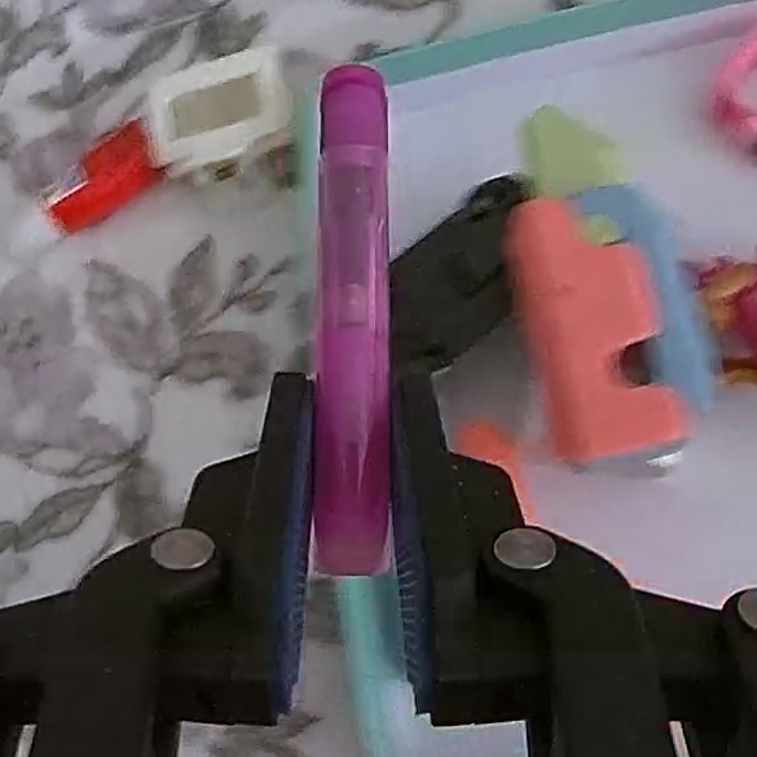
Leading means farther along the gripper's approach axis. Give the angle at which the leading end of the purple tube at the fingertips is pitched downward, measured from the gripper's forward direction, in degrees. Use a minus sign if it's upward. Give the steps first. Ends: upper column 352, row 65; lower column 348, row 575
Axis, lower to upper (right, down, forward): x=0.00, y=-0.98, z=0.17
Fingers: x=-0.05, y=-0.48, z=0.88
Result: -51
